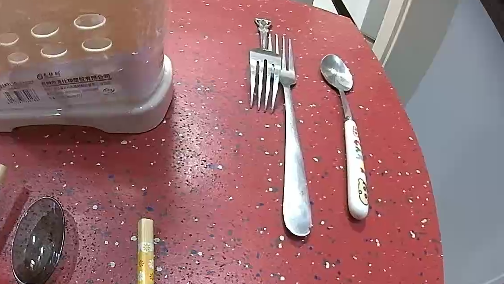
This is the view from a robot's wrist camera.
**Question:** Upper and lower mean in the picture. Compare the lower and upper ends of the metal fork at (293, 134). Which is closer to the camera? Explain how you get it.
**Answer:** Ends: upper (280, 35); lower (291, 235)
Axis, lower to upper (right, down, forward): (0.08, -0.75, 0.66)
Result: Lower

